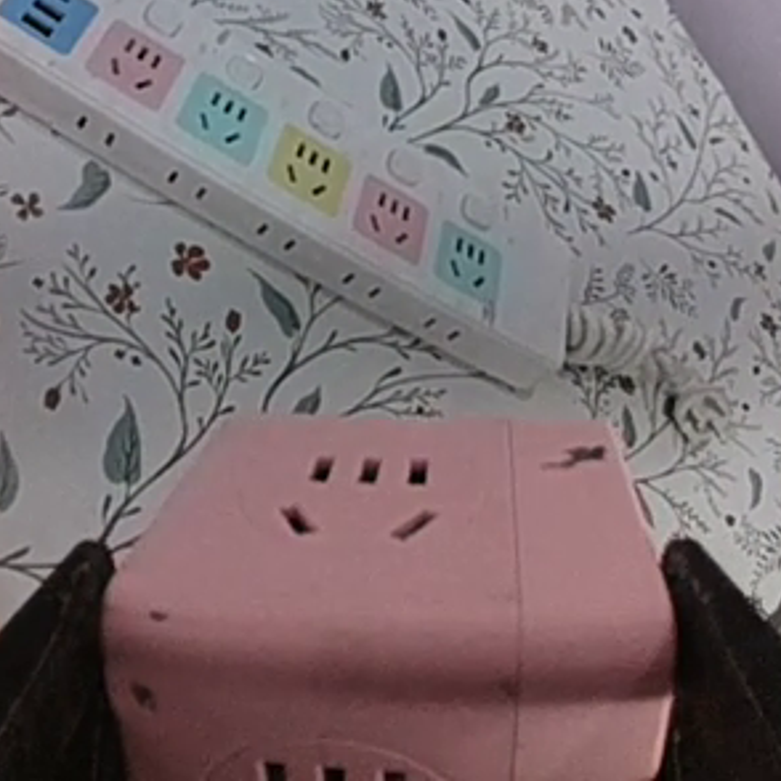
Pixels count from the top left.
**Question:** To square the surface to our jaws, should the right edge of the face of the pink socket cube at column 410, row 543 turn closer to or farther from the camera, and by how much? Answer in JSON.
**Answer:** {"turn": "closer", "degrees": 1}

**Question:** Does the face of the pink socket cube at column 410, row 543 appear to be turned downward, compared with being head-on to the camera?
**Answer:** No.

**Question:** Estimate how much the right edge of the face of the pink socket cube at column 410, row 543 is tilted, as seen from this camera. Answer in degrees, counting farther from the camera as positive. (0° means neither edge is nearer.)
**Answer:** 3

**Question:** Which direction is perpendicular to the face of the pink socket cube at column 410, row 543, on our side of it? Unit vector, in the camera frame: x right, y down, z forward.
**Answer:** x=0.02, y=-0.82, z=-0.57

